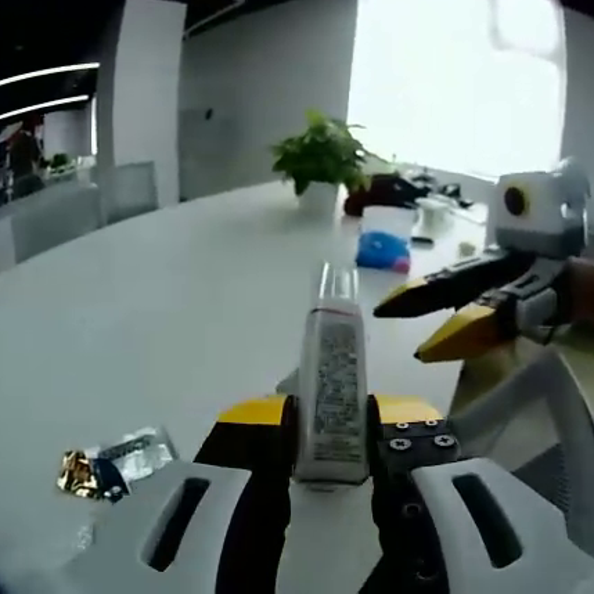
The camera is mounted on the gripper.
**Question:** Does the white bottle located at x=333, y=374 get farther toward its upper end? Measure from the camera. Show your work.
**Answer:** Ends: upper x=335, y=262; lower x=330, y=484
Axis, lower to upper (right, down, forward): [0.10, -0.72, 0.69]
Result: Yes

